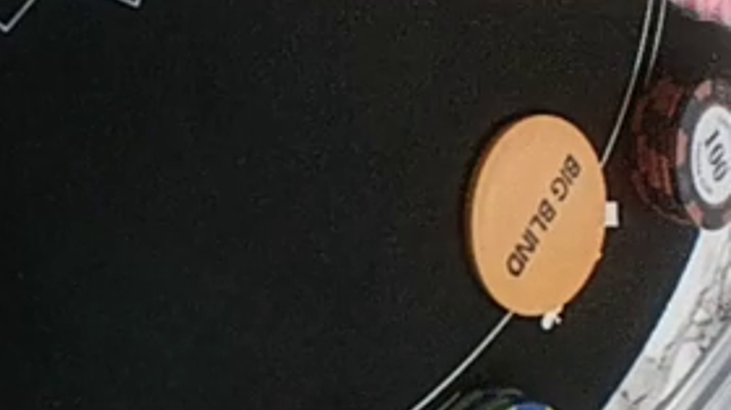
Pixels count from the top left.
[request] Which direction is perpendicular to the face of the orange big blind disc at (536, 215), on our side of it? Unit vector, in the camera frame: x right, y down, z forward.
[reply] x=0.54, y=0.10, z=-0.83
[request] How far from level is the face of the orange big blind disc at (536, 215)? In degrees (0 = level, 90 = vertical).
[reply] 2°
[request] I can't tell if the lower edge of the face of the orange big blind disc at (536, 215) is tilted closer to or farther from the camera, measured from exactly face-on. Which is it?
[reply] farther from the camera
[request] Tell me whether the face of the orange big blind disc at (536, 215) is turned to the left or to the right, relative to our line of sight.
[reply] to the right
